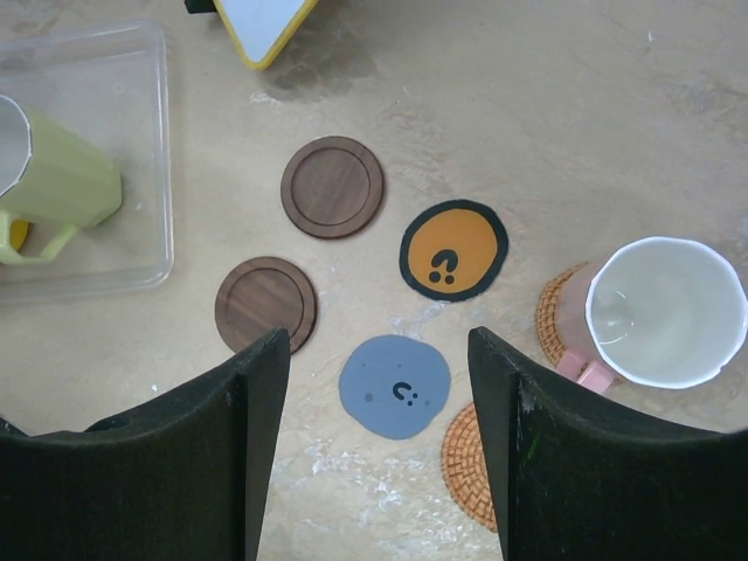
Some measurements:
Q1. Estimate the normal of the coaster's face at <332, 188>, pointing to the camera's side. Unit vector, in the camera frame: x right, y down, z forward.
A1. x=-0.15, y=-0.10, z=-0.98

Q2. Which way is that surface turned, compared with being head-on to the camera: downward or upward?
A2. up

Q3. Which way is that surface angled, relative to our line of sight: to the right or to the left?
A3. left

